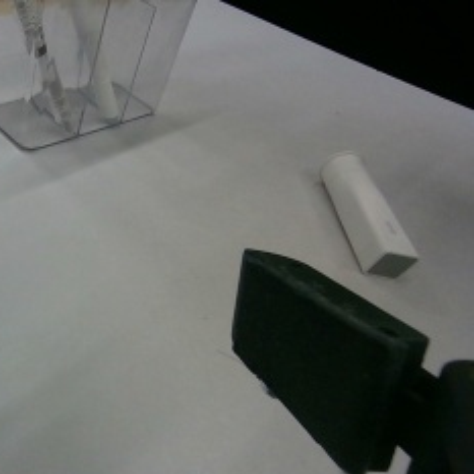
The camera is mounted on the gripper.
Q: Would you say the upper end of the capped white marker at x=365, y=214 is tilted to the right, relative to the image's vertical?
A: No
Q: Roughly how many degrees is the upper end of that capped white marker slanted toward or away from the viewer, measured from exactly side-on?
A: Away from the viewer by 41°
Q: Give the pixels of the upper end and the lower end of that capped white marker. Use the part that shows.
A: x=333, y=155 and x=398, y=276
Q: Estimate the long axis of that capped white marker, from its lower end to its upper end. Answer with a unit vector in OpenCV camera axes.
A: x=-0.16, y=-0.72, z=0.67
